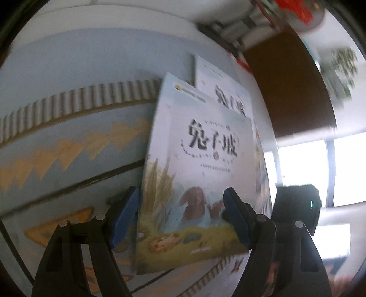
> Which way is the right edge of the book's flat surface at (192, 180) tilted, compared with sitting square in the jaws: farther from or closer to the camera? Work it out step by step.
Normal (right, down, forward): x=0.56, y=-0.17, z=-0.81
Line between the fingertips: x=1.00, y=0.01, z=0.02
Result: Farther from the camera
